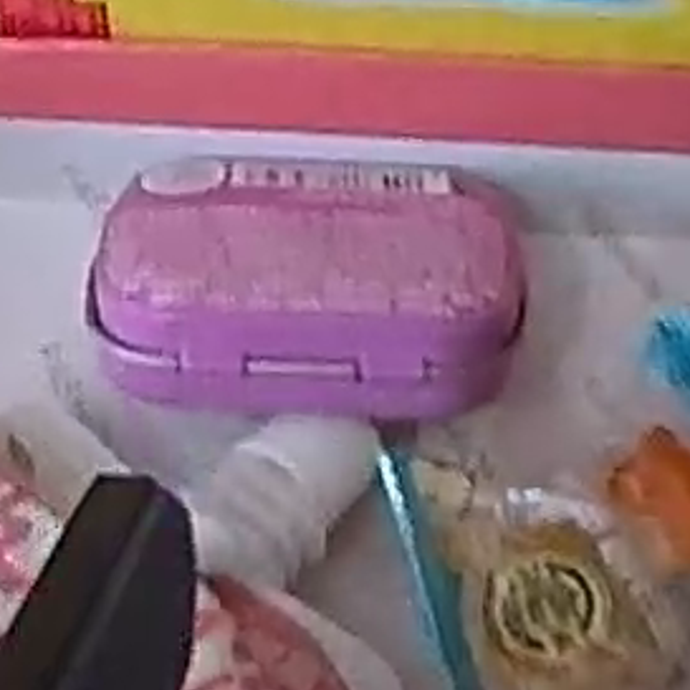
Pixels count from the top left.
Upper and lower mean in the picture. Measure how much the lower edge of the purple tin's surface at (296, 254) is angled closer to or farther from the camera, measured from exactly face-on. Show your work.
Normal (right, down, forward): [0.03, -0.82, -0.58]
Result: closer by 58 degrees
